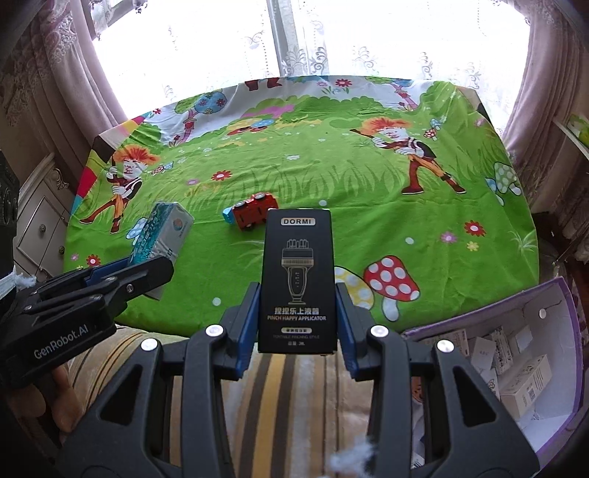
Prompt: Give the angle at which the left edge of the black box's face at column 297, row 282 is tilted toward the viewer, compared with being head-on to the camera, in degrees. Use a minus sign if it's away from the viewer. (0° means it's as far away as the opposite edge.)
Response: -1

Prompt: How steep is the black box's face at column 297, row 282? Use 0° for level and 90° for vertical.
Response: 11 deg

